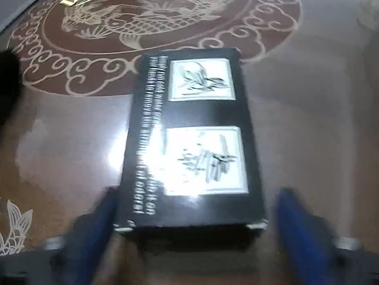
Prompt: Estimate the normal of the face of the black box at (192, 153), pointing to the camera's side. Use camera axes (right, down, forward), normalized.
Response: x=-0.09, y=-0.54, z=-0.83

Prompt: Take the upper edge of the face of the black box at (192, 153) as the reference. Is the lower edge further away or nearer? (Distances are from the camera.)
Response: nearer

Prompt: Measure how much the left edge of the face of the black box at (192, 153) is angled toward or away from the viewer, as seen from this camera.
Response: away from the viewer by 6°

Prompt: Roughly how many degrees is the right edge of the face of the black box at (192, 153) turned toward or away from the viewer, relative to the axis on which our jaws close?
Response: toward the viewer by 4°

